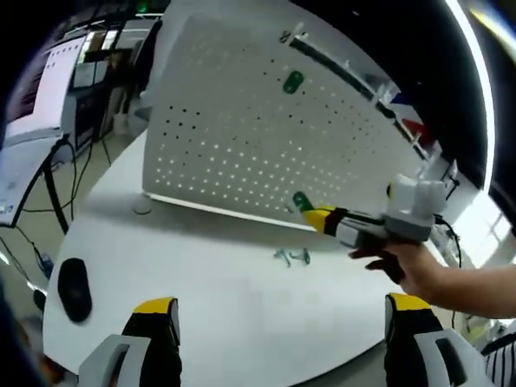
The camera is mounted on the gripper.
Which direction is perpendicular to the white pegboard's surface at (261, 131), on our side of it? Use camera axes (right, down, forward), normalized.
x=0.14, y=0.60, z=-0.79

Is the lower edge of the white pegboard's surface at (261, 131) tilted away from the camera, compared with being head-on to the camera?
yes

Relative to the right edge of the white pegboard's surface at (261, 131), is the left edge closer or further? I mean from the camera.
closer

